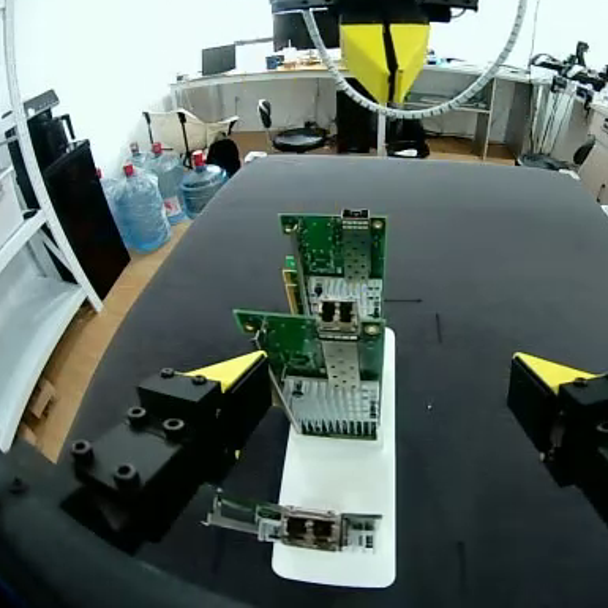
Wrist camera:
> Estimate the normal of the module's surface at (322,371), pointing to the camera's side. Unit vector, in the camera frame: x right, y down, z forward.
(-0.21, 0.71, -0.67)
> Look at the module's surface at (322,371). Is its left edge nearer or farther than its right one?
farther
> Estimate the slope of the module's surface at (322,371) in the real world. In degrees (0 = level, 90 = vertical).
88 degrees
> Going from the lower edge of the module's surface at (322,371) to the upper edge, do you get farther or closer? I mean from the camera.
closer
